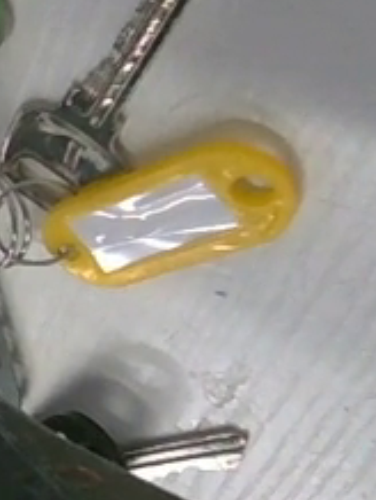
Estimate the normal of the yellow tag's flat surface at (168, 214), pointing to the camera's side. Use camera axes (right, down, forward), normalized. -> x=-0.26, y=0.56, z=-0.79
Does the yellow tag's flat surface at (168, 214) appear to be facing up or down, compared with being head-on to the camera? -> Down.
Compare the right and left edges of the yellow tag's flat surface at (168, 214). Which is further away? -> Left.
